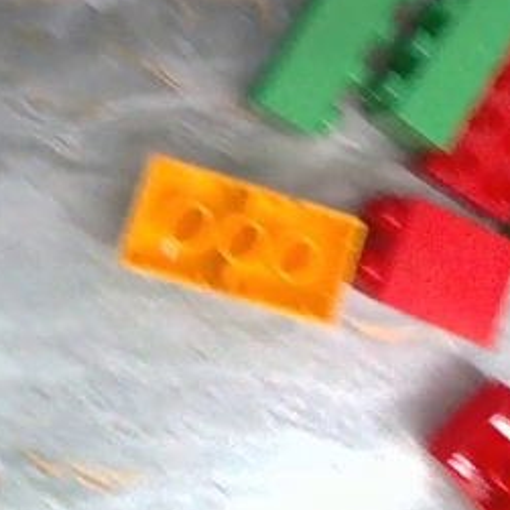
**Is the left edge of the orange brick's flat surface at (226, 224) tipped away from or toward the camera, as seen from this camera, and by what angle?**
8° toward the camera

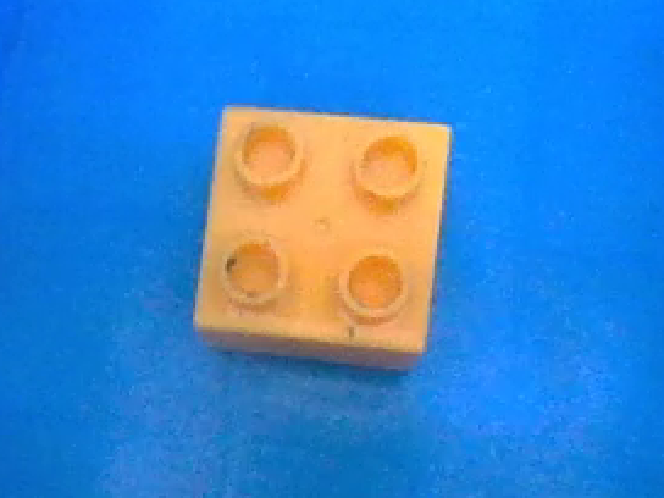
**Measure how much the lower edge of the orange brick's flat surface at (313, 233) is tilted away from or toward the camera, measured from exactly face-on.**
16° toward the camera

